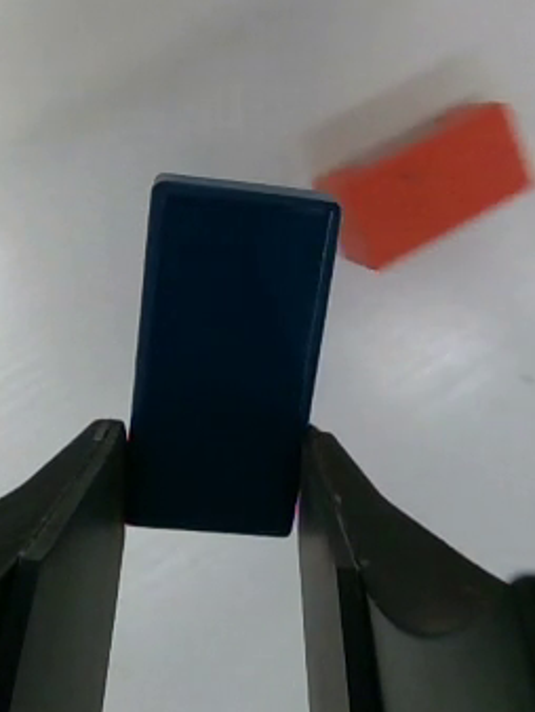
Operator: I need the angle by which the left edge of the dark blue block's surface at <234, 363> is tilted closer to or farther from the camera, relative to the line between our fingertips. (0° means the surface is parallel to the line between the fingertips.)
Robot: 3 deg closer to the camera
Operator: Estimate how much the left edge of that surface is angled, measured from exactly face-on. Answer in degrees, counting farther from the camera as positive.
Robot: -2
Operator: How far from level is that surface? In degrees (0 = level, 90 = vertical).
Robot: 11 deg
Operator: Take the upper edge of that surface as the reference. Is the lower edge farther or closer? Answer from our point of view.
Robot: Farther
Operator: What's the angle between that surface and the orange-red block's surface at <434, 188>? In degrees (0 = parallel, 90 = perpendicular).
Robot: 11 deg
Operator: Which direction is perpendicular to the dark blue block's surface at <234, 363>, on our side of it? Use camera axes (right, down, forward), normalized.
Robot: [0.07, 0.29, -0.95]
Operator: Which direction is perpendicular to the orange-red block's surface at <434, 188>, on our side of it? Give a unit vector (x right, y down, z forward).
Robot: [0.25, 0.23, -0.94]
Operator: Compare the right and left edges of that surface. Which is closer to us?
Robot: The left edge
